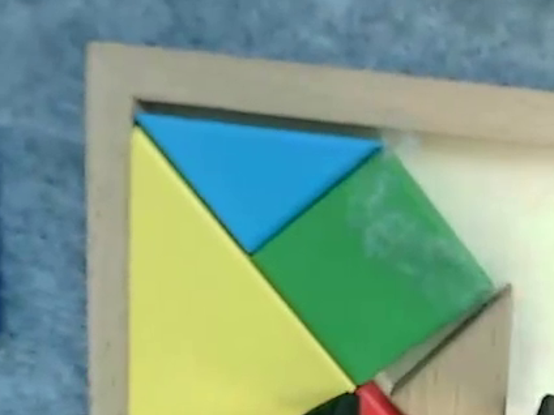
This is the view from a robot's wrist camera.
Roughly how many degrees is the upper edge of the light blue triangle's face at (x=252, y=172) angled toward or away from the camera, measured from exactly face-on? 0°
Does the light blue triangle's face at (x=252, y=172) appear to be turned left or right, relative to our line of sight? left
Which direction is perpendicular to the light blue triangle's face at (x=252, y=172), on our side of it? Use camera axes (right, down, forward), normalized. (-0.25, 0.06, -0.97)
